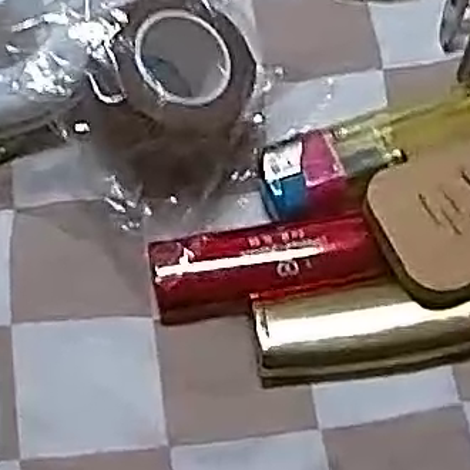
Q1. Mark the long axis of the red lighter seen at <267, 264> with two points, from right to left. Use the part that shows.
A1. <383, 243> and <151, 283>

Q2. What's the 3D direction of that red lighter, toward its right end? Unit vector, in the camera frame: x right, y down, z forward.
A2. (0.98, -0.16, 0.11)

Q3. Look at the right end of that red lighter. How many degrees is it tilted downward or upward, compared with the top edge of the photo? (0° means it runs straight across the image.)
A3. up by 10 deg

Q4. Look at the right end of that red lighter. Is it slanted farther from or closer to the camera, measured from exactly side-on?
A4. farther

